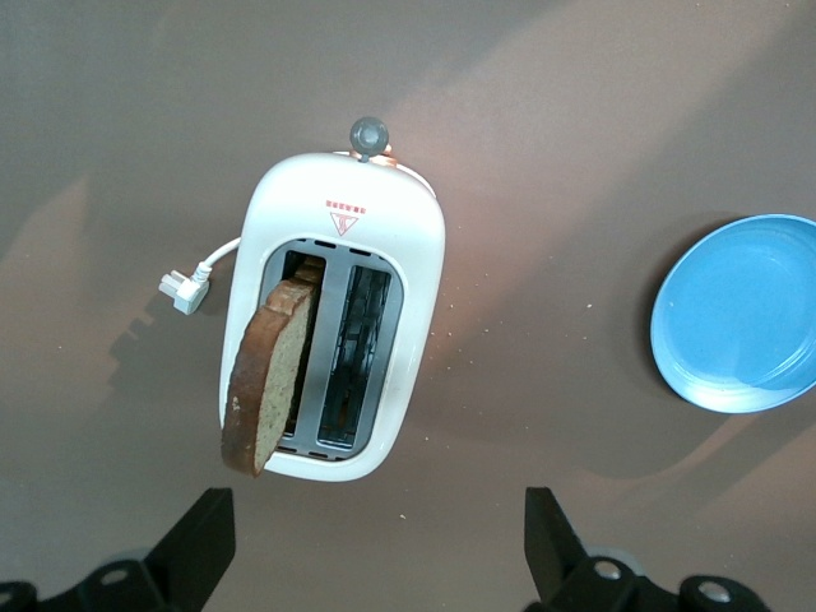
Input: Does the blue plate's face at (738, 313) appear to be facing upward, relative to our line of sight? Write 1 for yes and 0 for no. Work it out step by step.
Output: Normal (right, down, forward): (0.01, 0.27, -0.96)
Result: 0
